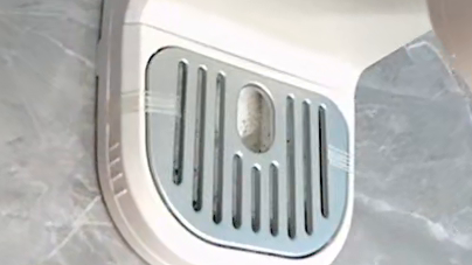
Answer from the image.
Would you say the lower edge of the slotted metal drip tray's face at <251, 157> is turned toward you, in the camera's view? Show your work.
Normal (right, down, forward): (0.56, -0.29, -0.78)
Result: Yes.

